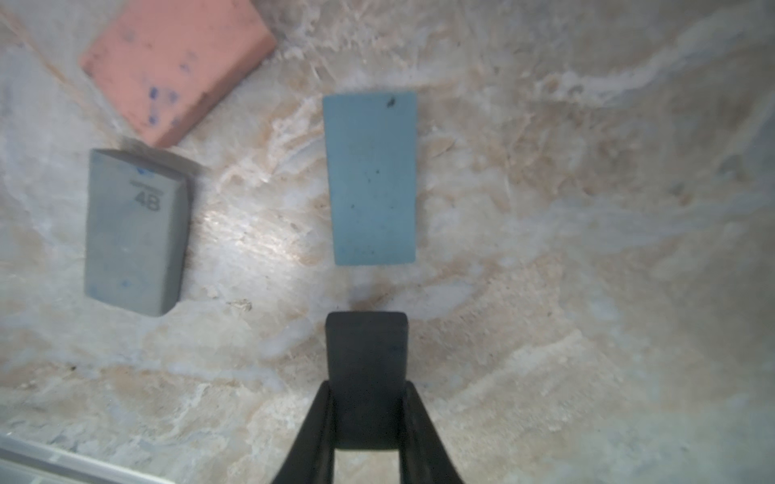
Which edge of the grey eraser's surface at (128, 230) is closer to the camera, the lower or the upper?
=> Upper
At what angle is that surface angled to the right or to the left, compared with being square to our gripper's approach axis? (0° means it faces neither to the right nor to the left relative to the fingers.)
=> 0°
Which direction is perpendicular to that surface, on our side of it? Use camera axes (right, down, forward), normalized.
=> (0.05, 0.30, -0.95)
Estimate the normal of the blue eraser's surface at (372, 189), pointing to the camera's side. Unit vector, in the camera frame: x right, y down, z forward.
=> (0.05, 0.30, -0.95)
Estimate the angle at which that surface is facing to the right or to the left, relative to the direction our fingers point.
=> 0°
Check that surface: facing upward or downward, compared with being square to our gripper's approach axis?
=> Up
